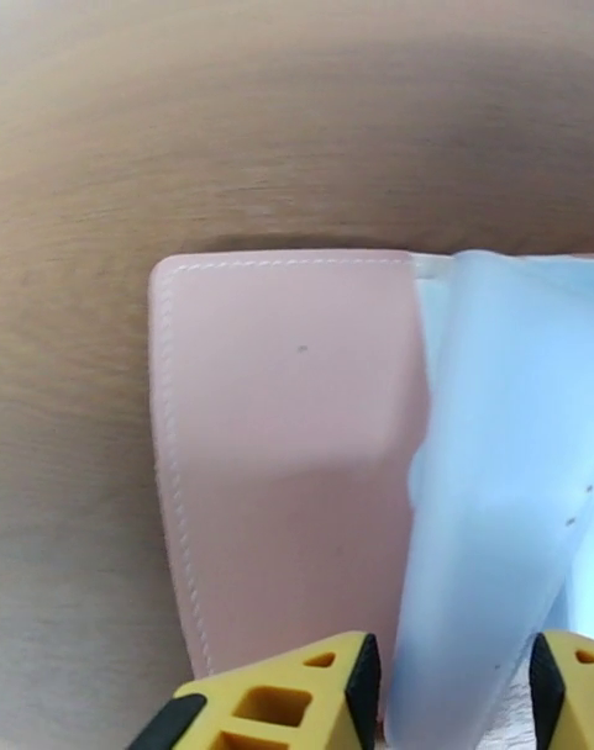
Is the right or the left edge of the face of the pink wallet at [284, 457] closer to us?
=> the right edge
